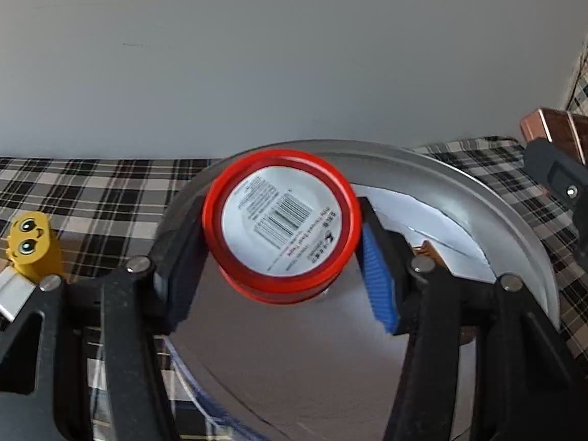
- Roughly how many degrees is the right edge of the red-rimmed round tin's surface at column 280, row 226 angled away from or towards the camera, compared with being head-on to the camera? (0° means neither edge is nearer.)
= 0°
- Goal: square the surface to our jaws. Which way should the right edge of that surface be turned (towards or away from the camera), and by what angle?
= turn it 1° away from the camera
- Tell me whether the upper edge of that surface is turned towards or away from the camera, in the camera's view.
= away
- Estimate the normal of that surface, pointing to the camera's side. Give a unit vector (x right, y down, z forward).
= (0.04, -0.32, -0.95)
